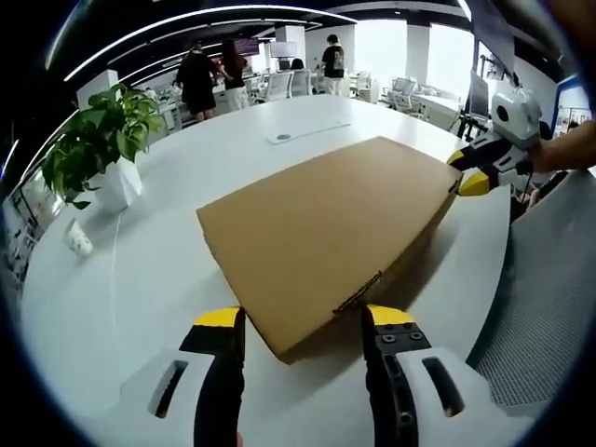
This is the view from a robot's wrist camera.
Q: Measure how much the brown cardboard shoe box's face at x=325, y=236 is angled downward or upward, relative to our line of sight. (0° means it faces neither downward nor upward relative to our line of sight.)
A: 40 deg up
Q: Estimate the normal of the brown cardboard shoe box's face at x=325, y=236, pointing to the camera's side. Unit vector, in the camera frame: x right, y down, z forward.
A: (-0.07, -0.70, -0.71)
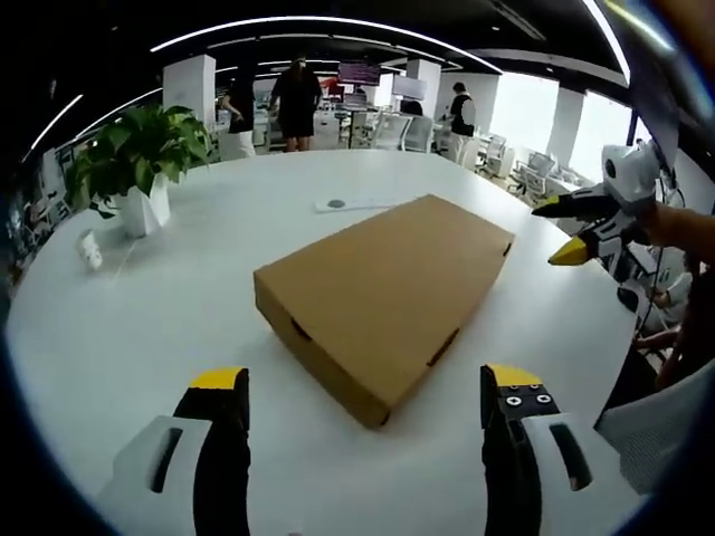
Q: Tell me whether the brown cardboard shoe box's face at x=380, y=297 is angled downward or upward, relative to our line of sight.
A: up
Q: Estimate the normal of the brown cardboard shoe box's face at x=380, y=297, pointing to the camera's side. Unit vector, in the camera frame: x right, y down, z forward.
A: (0.07, -0.75, -0.65)
